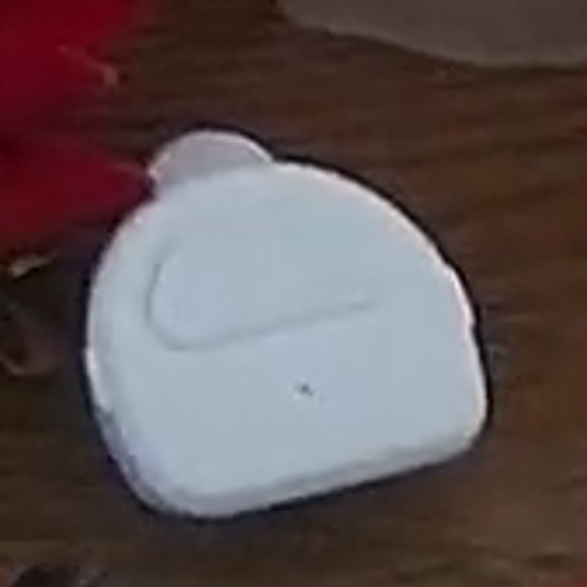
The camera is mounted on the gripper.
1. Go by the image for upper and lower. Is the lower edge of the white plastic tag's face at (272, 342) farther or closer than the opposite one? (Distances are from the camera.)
closer
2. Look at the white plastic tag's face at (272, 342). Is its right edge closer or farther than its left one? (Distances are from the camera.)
farther
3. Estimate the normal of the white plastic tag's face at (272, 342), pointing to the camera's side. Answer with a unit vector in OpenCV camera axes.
(0.14, -0.48, -0.87)
